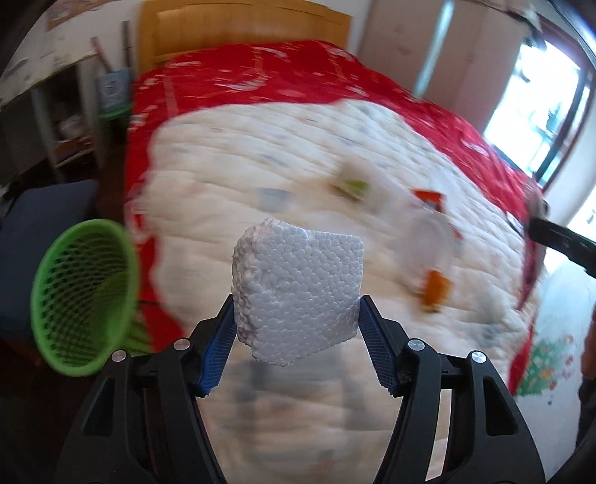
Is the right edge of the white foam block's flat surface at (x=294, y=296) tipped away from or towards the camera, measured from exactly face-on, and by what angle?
21 degrees away

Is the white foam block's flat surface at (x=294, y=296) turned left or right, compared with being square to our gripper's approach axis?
right

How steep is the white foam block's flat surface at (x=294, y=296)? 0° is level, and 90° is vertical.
38 degrees

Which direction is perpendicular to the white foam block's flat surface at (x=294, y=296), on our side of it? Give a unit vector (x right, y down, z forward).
x=0.37, y=-0.02, z=-0.93

